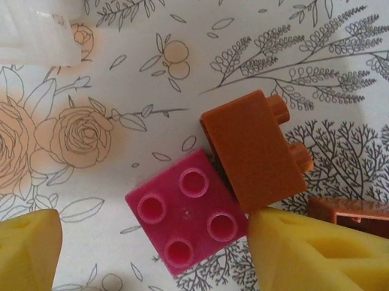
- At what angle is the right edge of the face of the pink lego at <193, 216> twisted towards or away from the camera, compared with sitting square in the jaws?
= Towards by 10 degrees
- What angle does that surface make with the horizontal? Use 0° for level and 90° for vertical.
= 5 degrees
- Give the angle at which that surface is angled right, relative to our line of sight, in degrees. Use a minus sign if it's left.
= -3
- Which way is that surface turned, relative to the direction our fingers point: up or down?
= Up
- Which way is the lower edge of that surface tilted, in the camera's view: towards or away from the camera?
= Away
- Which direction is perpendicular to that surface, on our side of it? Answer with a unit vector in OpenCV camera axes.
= (-0.03, 0.14, -0.99)
